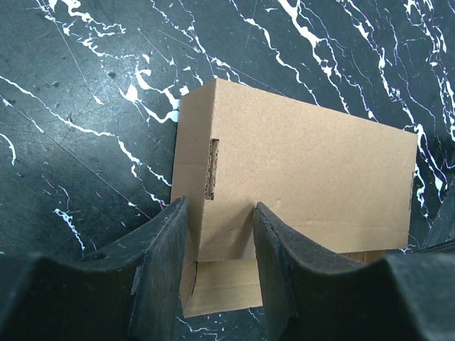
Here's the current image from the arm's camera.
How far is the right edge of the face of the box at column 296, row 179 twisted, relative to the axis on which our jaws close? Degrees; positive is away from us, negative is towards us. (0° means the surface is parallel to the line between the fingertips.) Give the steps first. Normal (right, down, forward): x=0.48, y=0.06, z=-0.87
Line between the fingertips: x=1.00, y=0.00, z=0.01
Result: 28
